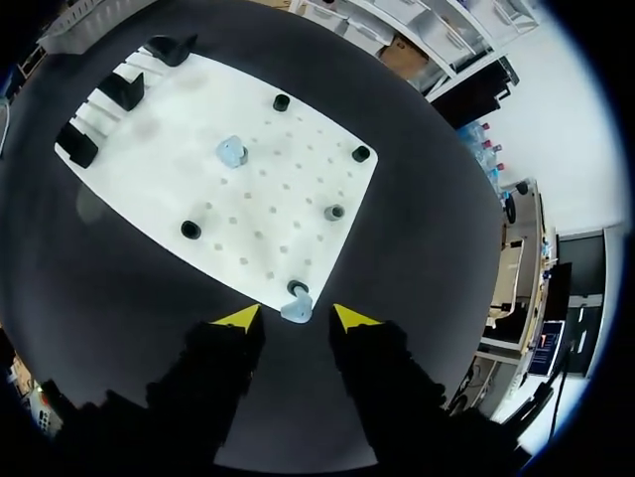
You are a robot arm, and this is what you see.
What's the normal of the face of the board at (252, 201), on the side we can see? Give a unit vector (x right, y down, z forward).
x=0.38, y=-0.06, z=-0.92

